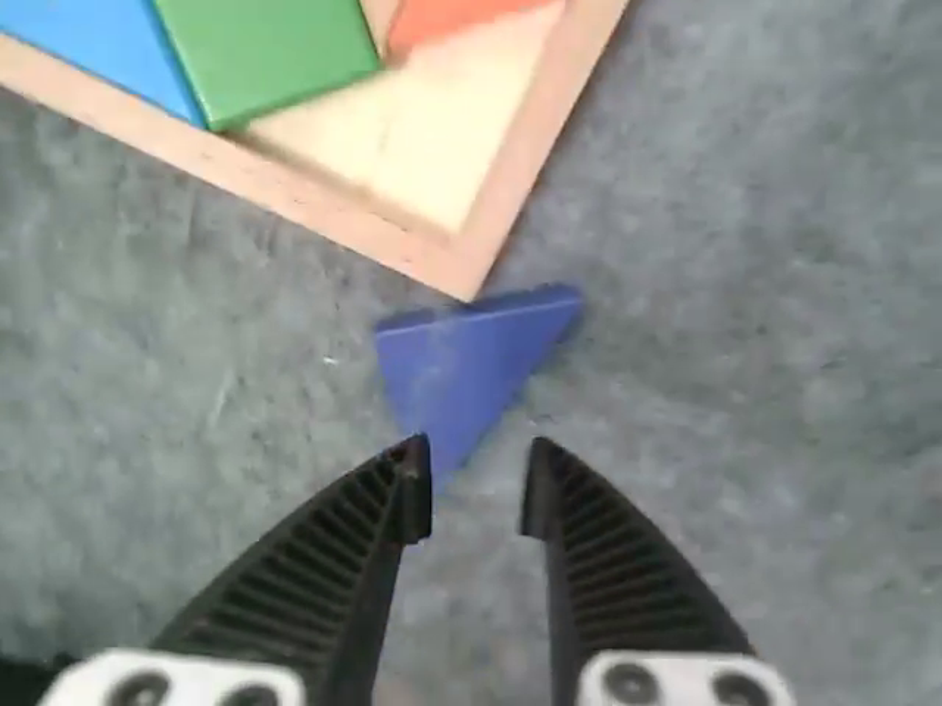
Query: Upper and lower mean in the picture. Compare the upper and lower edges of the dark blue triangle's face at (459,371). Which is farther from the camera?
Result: The lower edge
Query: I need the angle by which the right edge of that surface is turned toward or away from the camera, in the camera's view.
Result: Toward the camera by 1 degree
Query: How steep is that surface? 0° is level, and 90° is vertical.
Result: 0 degrees
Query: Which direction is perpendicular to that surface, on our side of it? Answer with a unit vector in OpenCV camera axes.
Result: [0.01, 0.39, -0.92]
